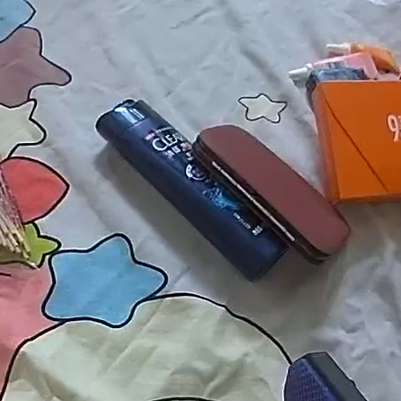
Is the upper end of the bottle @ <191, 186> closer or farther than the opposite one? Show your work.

Ends: upper <110, 105>; lower <269, 268>
Axis, lower to upper (right, down, forward): x=-0.68, y=-0.69, z=0.24
Result: farther

